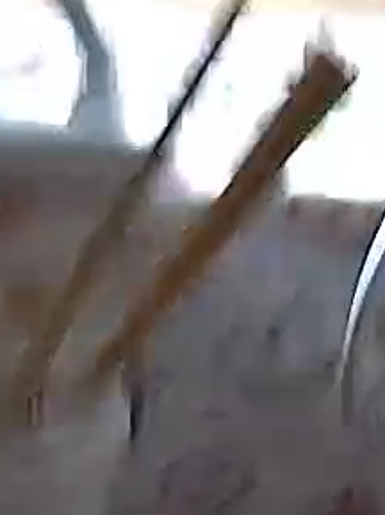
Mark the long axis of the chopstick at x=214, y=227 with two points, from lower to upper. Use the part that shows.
x=84, y=394 and x=341, y=61
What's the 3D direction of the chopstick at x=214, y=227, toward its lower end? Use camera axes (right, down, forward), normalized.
x=-0.59, y=0.75, z=0.29
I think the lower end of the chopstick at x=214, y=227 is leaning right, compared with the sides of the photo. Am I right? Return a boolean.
False
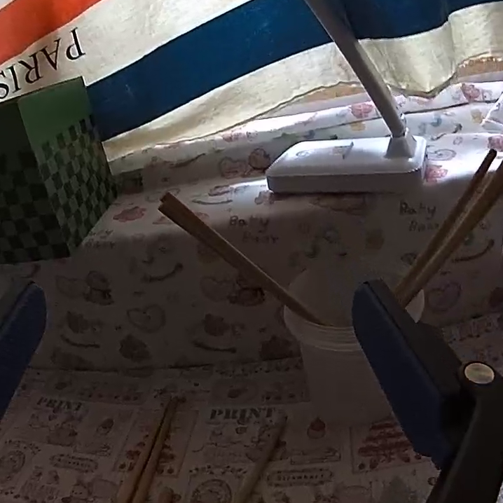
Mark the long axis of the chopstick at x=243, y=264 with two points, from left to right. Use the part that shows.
x=161, y=198 and x=325, y=329
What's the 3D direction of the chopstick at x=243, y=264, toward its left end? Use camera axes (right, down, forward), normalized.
x=-0.72, y=-0.59, z=-0.35
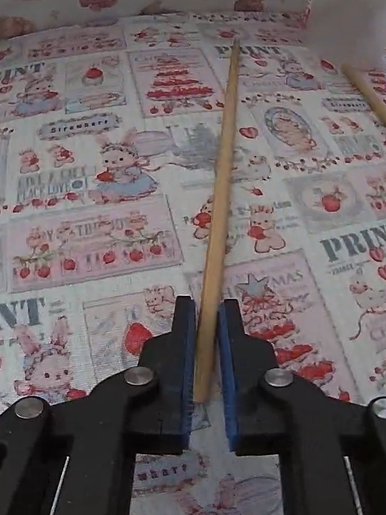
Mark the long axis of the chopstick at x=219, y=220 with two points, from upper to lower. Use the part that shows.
x=236, y=38 and x=198, y=402
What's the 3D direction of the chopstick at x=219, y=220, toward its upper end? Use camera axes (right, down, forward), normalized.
x=0.13, y=-0.88, z=0.46
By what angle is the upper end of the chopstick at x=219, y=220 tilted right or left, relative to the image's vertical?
6° right.
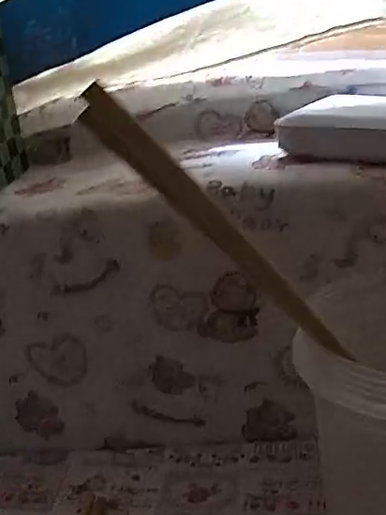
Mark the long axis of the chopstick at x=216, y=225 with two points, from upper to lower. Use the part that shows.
x=81, y=95 and x=348, y=362
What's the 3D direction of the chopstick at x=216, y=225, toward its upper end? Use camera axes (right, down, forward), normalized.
x=-0.70, y=-0.67, z=-0.25
